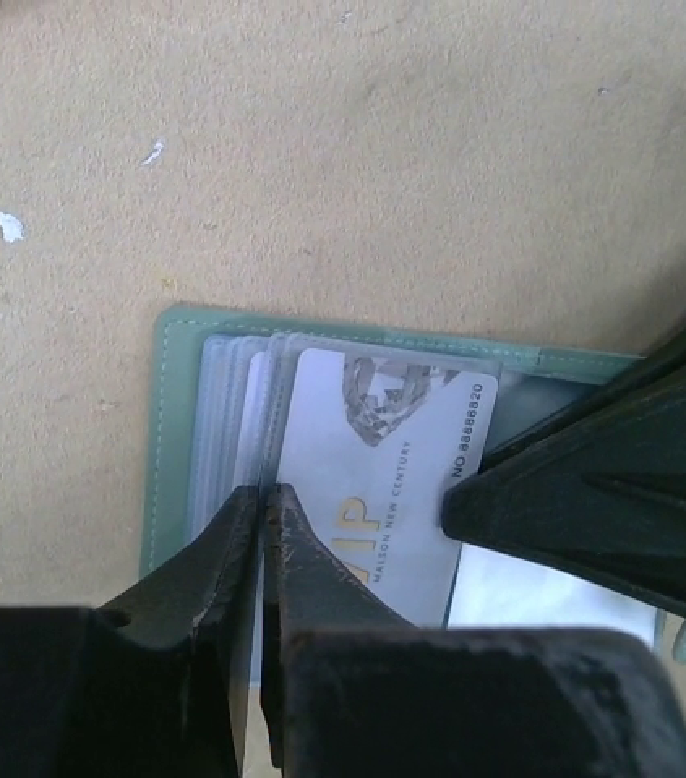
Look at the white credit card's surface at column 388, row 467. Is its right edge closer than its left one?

no

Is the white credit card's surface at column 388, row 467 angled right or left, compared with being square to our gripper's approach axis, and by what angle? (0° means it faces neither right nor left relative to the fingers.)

right by 16 deg

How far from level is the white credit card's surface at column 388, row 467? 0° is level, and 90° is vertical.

3 deg

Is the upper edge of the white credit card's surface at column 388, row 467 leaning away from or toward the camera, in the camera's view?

toward

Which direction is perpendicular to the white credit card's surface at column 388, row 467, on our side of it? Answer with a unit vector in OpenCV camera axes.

[0.31, 0.22, -0.92]

